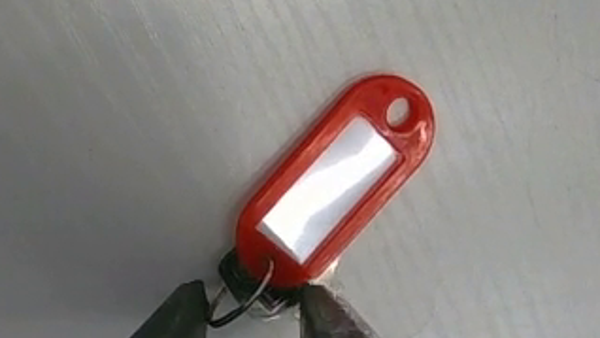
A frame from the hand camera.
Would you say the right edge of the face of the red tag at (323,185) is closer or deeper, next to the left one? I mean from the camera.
deeper
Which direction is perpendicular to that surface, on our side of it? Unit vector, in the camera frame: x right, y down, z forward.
x=0.30, y=0.29, z=-0.91
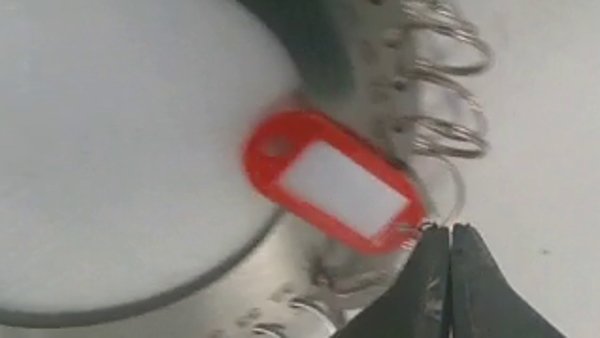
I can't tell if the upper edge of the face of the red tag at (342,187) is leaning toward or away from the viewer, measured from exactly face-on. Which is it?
toward the viewer
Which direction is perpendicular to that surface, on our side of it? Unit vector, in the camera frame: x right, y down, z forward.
x=0.26, y=0.52, z=-0.81
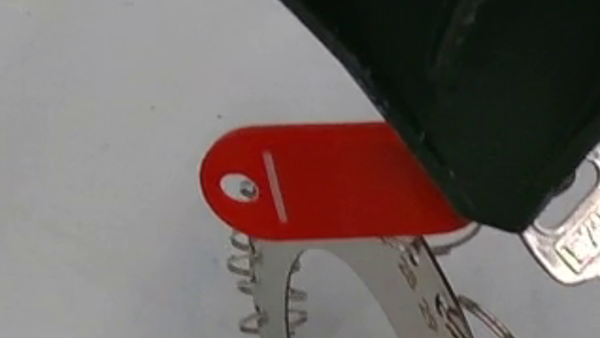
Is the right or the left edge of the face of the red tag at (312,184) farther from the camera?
the left edge
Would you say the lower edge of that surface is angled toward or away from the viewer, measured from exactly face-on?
away from the viewer
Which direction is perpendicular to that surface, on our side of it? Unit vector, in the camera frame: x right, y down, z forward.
x=-0.30, y=0.42, z=-0.85
